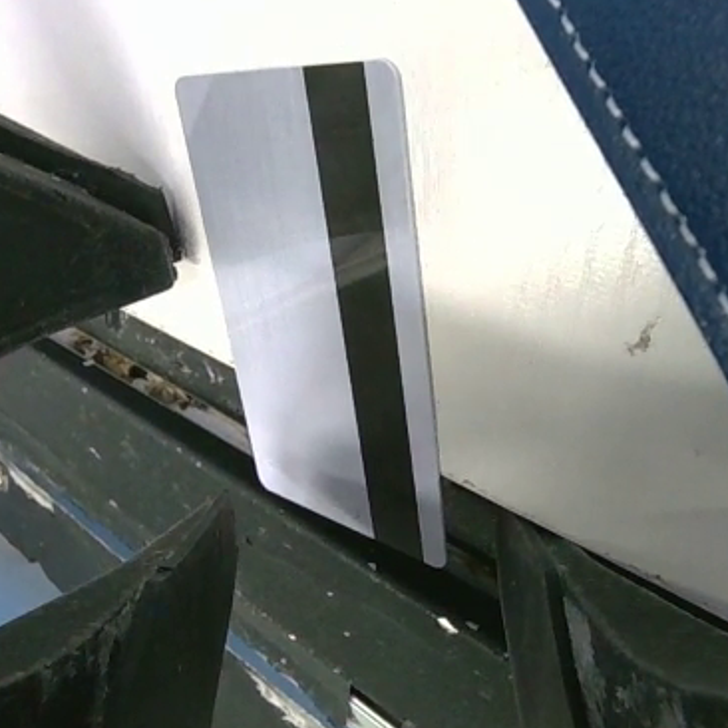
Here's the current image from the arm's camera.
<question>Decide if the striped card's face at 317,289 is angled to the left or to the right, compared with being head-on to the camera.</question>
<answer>To the left</answer>
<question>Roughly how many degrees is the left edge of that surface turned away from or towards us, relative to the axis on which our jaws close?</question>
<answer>42 degrees away from us</answer>
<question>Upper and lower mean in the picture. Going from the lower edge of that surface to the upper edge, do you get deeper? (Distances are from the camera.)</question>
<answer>No</answer>
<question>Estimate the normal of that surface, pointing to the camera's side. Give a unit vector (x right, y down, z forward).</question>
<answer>(-0.70, 0.35, -0.62)</answer>
